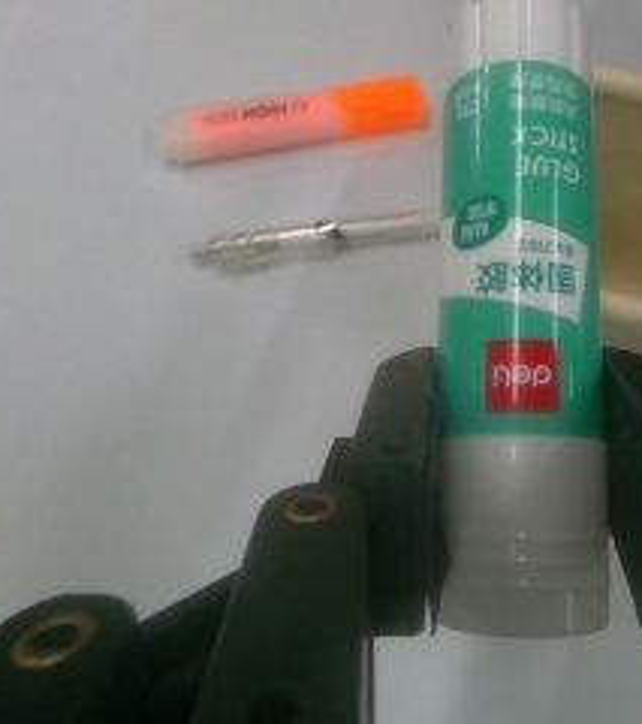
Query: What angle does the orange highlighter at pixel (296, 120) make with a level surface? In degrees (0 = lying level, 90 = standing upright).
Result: 1°
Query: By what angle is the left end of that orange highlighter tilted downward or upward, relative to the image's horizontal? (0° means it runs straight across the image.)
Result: Down by 9°
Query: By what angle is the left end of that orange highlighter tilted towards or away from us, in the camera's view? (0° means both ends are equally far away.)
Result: Towards by 4°
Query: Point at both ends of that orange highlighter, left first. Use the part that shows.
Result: (160, 142) and (425, 99)
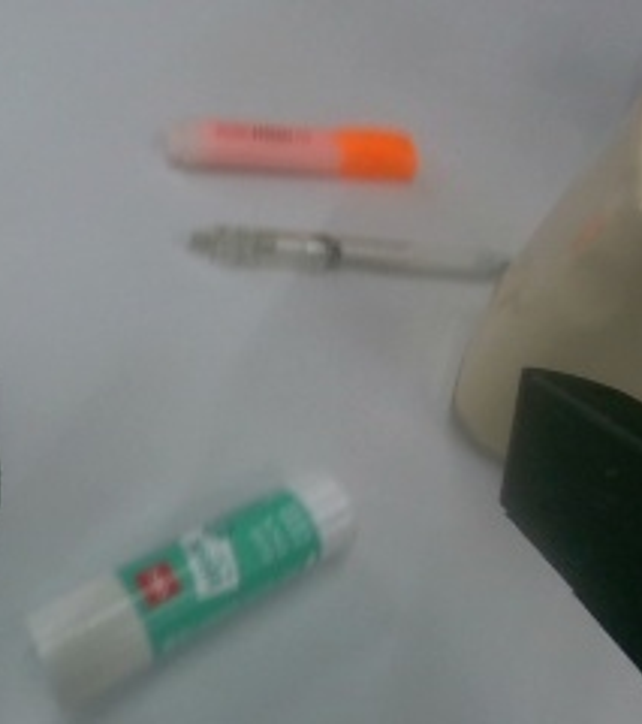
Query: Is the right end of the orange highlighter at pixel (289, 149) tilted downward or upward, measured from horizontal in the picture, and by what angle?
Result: Down by 4°
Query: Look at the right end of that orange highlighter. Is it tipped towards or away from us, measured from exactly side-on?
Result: Away
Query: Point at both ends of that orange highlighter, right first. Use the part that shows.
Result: (418, 157) and (167, 142)
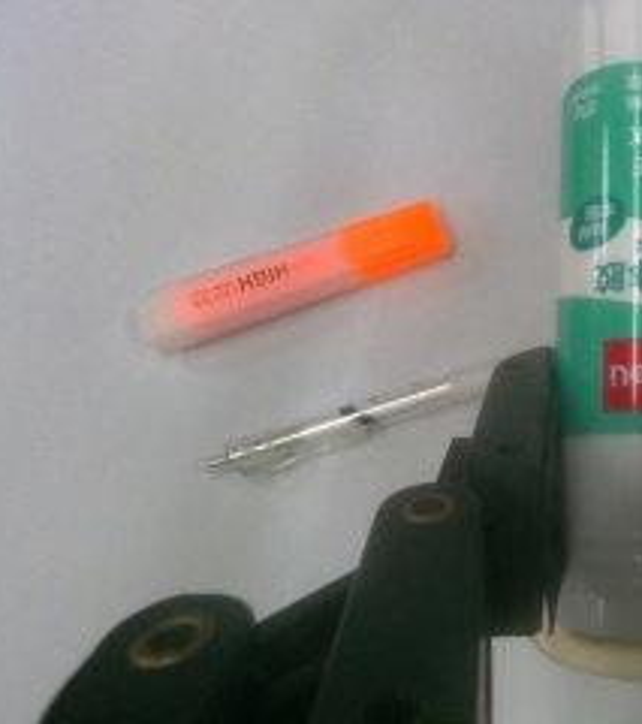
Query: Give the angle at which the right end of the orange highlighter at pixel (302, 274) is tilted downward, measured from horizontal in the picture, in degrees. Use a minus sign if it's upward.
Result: -19
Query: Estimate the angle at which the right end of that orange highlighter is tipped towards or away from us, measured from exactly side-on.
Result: Towards by 6°
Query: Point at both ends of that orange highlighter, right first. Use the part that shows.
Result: (444, 226) and (139, 329)
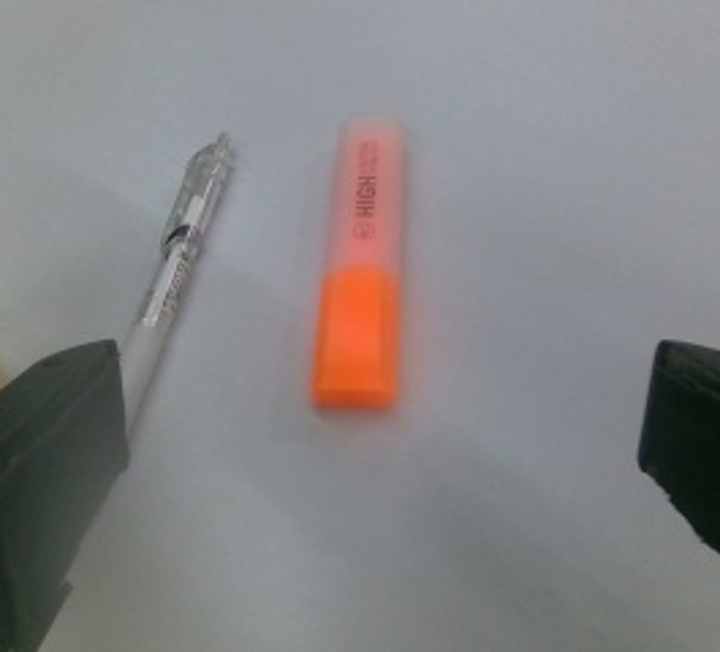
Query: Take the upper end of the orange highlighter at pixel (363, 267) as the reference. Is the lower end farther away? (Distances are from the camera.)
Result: No
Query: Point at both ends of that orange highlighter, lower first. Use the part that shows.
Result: (348, 408) and (379, 119)
